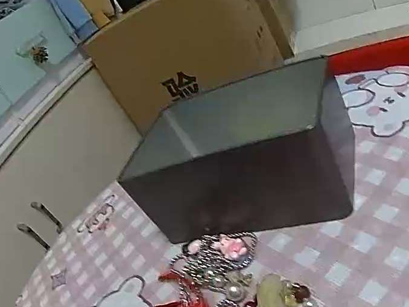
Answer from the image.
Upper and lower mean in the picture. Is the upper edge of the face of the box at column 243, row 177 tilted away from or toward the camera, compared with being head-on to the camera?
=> toward the camera
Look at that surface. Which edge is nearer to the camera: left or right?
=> the right edge
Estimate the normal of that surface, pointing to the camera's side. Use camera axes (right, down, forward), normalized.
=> [-0.29, 0.62, -0.73]
